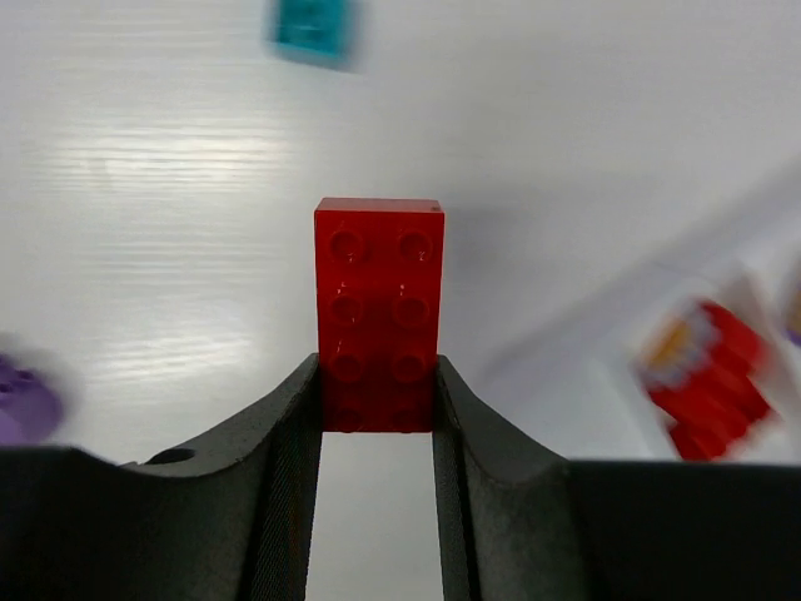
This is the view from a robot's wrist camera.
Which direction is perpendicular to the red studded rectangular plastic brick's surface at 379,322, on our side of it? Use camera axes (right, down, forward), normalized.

x=0.08, y=0.32, z=-0.94

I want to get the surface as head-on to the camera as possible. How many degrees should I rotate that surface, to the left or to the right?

Turn it 2 degrees left.

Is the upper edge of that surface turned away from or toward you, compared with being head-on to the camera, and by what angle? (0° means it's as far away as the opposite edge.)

21 degrees toward.

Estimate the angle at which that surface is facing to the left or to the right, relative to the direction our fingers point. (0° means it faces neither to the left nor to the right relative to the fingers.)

6 degrees right.

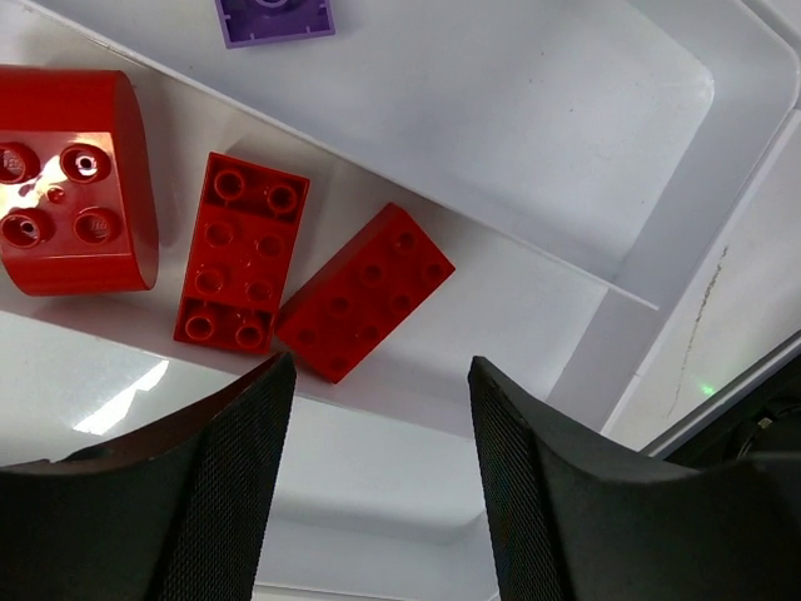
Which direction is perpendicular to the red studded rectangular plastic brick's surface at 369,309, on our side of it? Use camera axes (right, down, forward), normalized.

x=0.32, y=0.30, z=-0.90

